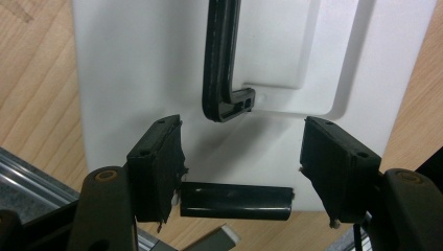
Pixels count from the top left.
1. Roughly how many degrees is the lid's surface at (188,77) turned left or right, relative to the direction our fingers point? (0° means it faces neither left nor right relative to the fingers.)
right by 5 deg
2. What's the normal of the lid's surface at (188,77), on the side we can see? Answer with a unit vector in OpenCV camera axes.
[0.08, 0.26, -0.96]
